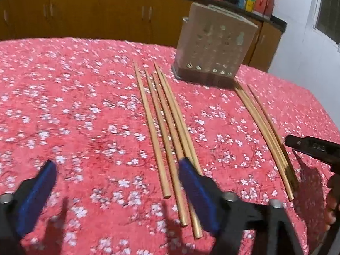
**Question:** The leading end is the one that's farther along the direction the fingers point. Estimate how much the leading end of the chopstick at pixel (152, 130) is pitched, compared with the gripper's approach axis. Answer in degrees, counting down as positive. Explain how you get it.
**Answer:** Ends: upper (134, 61); lower (167, 198)
Axis, lower to upper (right, down, forward): (-0.25, -0.74, 0.63)
Fingers: (-0.28, -0.34, 0.90)
Result: -28

